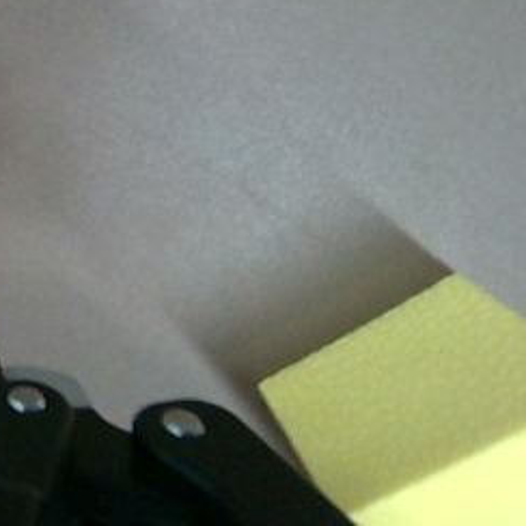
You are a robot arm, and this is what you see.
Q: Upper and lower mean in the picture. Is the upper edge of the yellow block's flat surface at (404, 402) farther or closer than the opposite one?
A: Farther
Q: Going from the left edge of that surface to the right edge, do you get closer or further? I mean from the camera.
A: Closer
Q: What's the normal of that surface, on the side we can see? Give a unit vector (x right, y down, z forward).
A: x=-0.49, y=-0.78, z=-0.39
